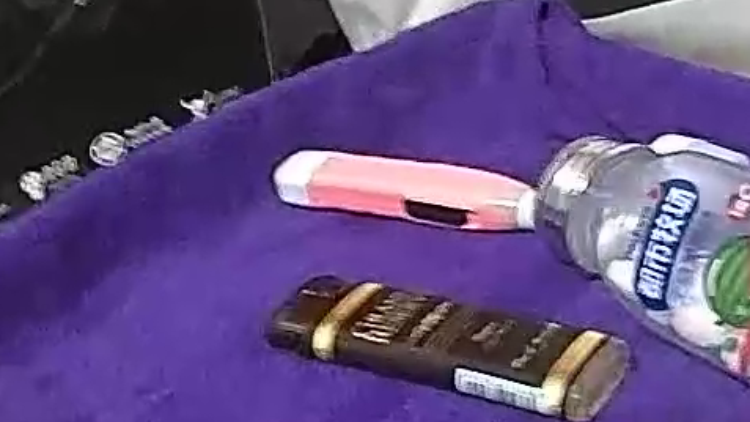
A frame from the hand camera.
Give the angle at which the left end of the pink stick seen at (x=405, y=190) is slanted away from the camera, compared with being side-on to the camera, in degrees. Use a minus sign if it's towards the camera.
32
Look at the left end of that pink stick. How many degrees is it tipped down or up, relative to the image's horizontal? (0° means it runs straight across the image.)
Up by 8°
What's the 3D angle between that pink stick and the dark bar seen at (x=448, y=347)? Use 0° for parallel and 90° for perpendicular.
3°
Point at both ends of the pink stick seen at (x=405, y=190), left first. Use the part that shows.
(x=273, y=174) and (x=537, y=213)
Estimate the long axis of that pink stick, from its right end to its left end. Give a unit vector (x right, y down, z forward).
(-0.82, -0.16, 0.55)
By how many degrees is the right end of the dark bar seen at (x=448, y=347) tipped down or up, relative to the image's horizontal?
Down by 13°
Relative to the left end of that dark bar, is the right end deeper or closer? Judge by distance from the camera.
Closer
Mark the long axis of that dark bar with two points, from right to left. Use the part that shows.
(x=624, y=393) and (x=272, y=310)
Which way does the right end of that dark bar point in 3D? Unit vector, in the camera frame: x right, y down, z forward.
(0.79, 0.14, -0.59)
